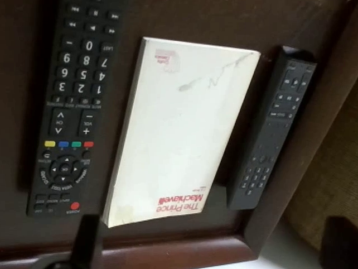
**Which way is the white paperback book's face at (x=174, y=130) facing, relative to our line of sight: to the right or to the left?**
To the right

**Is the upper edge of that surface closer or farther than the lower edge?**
Closer

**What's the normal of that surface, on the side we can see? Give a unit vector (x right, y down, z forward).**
(0.50, 0.46, -0.73)

